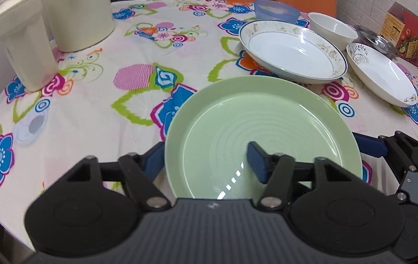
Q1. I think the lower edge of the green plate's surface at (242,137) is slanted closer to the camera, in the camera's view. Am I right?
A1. Yes.

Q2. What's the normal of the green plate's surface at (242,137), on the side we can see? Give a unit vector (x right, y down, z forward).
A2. [0.04, -0.48, -0.87]

